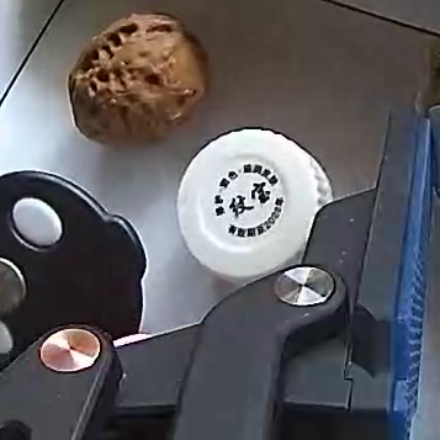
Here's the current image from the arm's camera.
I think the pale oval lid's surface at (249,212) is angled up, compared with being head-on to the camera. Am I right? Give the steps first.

Normal (right, down, forward): (-0.45, -0.23, -0.86)
Result: Yes

